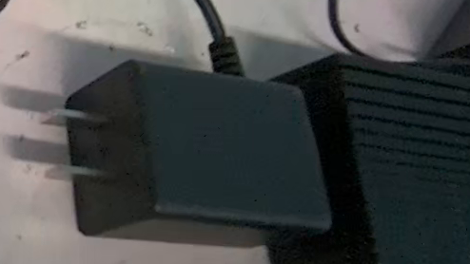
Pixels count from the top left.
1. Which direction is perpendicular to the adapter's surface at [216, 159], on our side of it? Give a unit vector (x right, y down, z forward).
(0.71, -0.30, -0.63)
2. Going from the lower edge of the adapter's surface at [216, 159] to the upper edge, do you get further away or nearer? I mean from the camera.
Further away
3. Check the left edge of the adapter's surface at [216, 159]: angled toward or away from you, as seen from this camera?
Toward me
